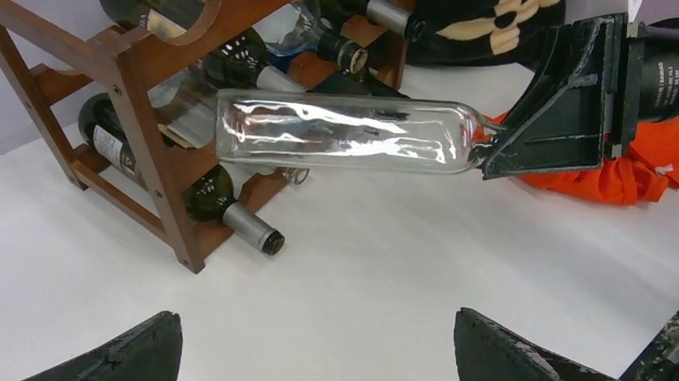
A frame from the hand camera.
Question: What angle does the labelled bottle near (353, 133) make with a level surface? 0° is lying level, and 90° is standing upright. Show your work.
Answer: Ends: right (495, 142); left (215, 126)
Axis, left to right (right, down, forward): [1.00, 0.05, 0.07]
Up: [0.04, -0.68, -0.73]
Result: 3°.

